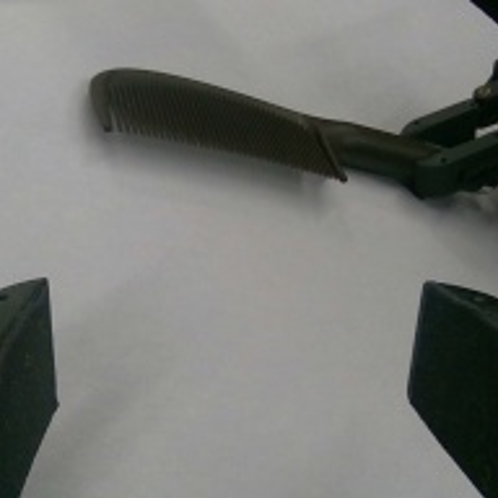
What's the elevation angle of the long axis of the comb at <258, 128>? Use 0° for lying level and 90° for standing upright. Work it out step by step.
Ends: right <431, 168>; left <90, 90>
Axis, left to right (right, down, forward): (0.88, 0.13, 0.46)
Up: (0.50, -0.57, -0.65)
Result: 4 degrees
